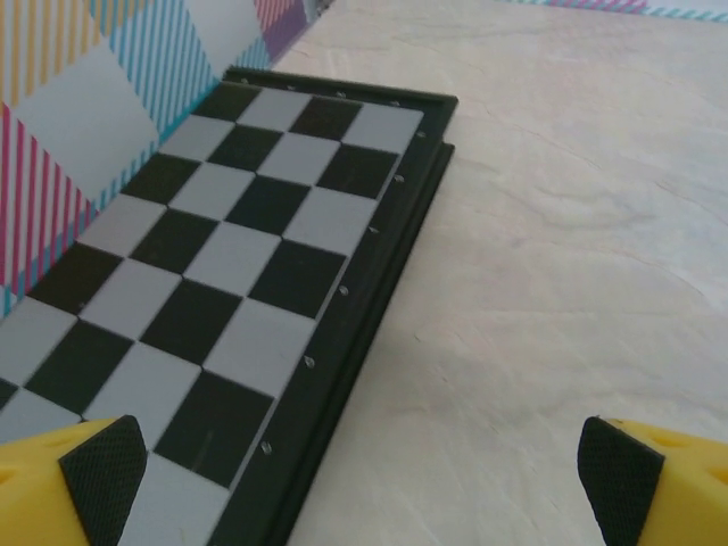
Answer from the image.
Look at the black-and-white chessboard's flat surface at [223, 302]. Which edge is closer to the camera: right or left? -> the right edge
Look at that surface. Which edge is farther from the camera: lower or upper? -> the upper edge
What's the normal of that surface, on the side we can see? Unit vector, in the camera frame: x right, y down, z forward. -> (-0.10, -0.56, -0.82)
